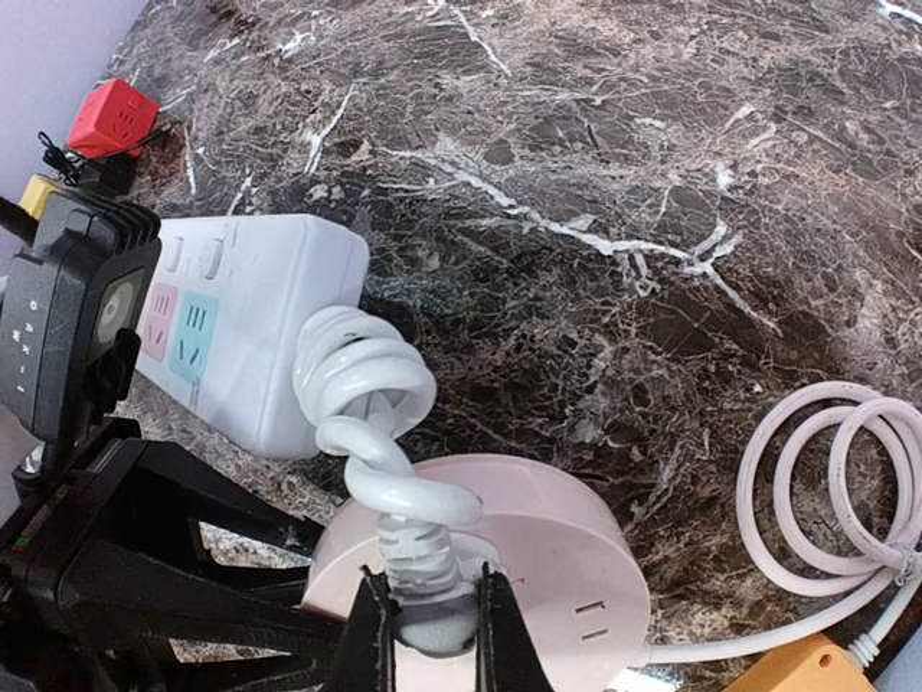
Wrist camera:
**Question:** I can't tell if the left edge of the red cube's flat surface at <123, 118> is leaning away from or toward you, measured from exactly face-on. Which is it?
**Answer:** toward

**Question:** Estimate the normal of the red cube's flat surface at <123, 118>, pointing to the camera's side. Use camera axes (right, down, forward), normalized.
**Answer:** x=0.94, y=0.07, z=-0.35

